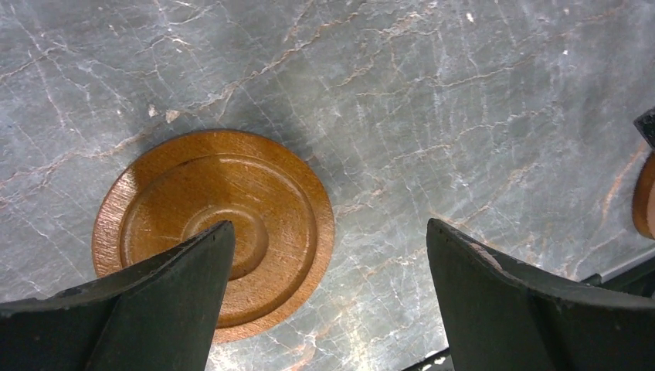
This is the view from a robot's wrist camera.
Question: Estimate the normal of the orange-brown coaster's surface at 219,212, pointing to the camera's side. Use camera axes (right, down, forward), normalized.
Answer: (0.34, 0.24, -0.91)

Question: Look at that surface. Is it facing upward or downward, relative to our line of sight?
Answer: down

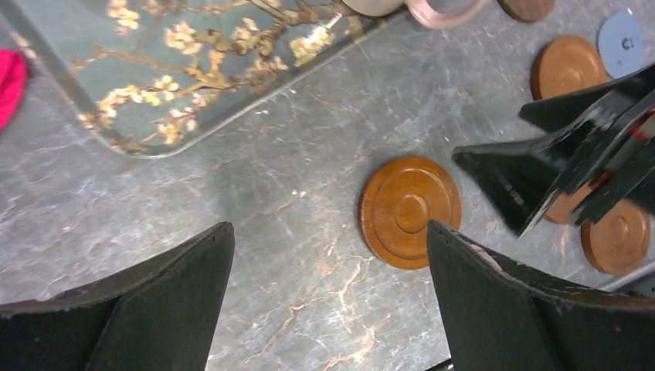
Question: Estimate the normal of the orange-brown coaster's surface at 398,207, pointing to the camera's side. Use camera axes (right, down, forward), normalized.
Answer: (0.28, 0.00, -0.96)

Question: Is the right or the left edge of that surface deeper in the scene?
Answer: right

